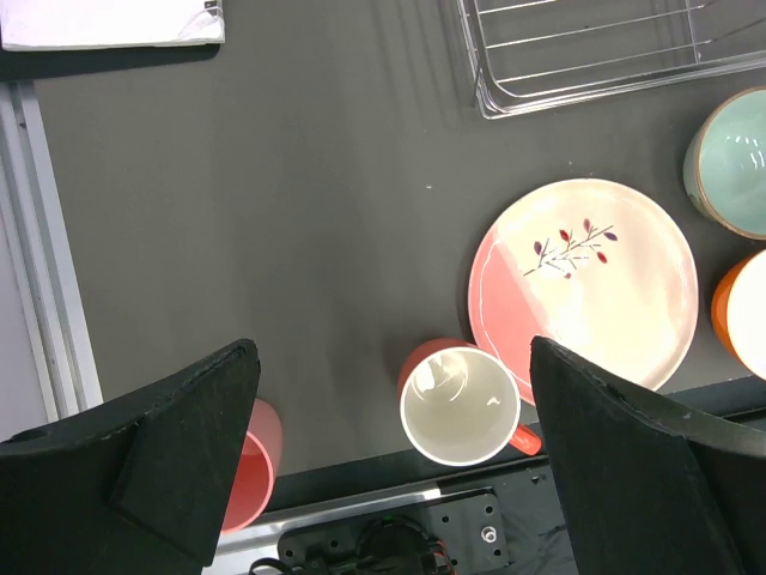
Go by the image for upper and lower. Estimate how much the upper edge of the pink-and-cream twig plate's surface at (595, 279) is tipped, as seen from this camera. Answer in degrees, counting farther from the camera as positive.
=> -1
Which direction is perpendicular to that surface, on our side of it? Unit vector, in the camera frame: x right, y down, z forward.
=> (0.03, 0.02, -1.00)
